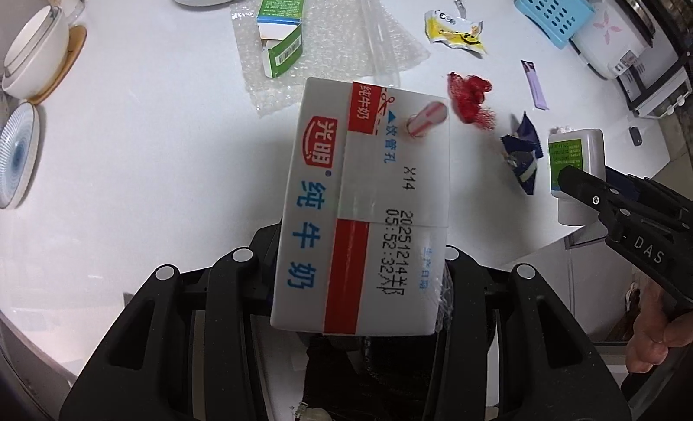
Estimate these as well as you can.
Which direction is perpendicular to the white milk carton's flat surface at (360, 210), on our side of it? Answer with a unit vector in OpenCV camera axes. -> [0.07, -0.04, -1.00]
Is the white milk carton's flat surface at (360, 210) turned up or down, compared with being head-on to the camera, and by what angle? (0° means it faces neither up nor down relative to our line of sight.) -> 2° up.
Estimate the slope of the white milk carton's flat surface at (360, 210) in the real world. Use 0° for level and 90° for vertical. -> 9°.
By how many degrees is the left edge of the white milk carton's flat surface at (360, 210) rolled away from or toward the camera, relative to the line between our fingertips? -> 3° toward.
